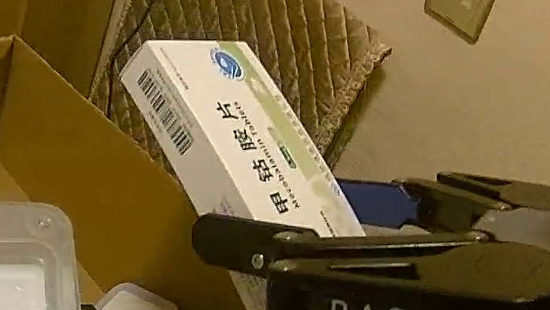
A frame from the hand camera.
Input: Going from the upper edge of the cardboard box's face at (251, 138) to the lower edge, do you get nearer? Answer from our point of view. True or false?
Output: True.
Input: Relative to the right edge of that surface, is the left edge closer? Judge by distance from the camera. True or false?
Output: True.
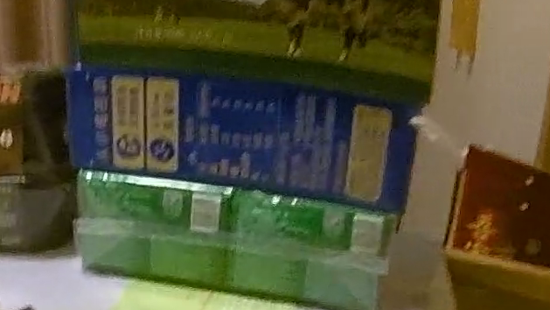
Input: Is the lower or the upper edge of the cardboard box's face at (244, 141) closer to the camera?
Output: Upper.
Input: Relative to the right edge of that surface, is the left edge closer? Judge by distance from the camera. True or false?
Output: False.
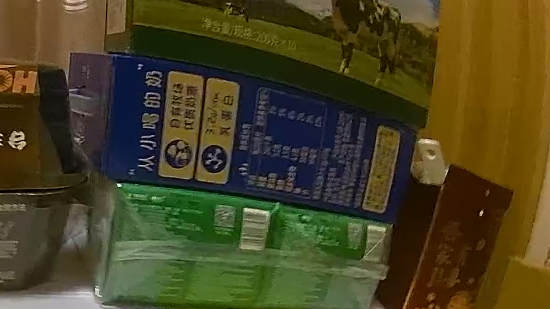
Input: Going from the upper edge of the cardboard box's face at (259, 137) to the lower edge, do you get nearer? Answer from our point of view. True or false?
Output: False.
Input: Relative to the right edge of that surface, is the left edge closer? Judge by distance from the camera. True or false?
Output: True.
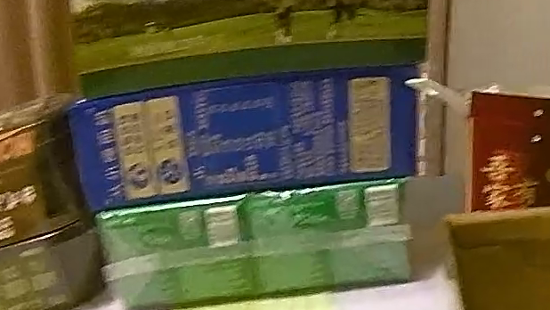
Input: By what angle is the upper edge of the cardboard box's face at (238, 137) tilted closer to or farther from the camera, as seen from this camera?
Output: 22° closer.
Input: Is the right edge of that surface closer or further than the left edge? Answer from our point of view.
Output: Closer.
